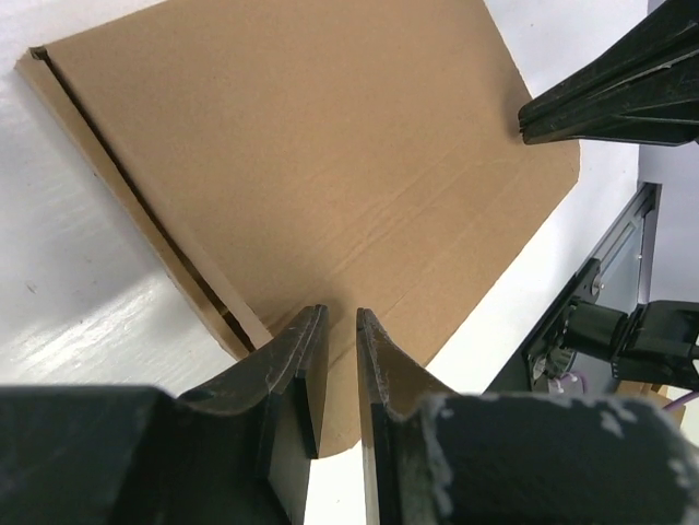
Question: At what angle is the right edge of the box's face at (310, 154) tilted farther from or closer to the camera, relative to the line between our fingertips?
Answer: Farther from the camera by 30°

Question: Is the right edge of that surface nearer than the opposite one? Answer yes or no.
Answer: No

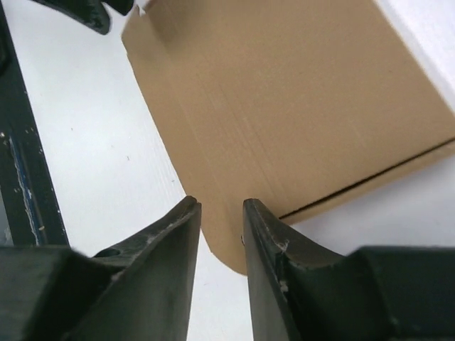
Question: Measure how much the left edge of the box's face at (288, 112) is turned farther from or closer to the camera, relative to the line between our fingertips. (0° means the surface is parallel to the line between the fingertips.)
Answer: Farther from the camera by 31°

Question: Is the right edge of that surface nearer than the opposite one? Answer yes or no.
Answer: Yes

